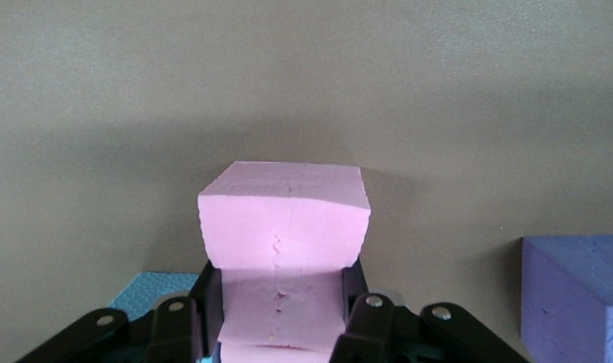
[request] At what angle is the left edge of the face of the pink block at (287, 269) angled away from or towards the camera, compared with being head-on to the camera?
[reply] Away by 7°.
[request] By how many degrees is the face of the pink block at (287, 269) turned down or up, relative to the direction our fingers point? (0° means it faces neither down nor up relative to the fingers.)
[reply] Down by 2°.
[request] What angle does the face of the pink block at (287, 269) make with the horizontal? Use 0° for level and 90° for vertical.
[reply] 1°.
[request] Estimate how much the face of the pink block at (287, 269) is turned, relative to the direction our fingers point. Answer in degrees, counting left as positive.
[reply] 3
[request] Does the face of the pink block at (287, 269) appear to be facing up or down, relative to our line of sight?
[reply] Down.
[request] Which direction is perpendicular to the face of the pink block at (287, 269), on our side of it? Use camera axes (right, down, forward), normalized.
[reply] x=-0.06, y=0.28, z=-0.96
